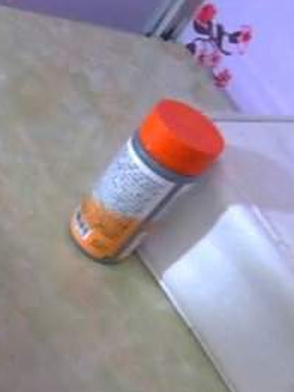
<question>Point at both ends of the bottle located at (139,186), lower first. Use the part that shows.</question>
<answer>(86,254) and (199,111)</answer>
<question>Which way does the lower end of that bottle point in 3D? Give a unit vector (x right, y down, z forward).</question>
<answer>(-0.55, 0.71, 0.45)</answer>
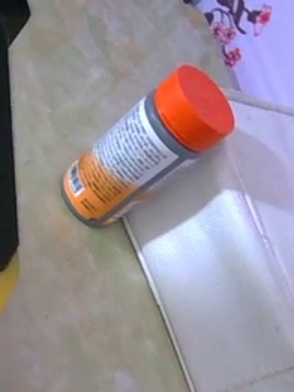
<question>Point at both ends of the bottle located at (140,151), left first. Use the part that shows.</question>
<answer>(70,208) and (219,87)</answer>
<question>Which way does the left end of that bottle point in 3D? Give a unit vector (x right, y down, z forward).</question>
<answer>(-0.72, 0.52, 0.45)</answer>
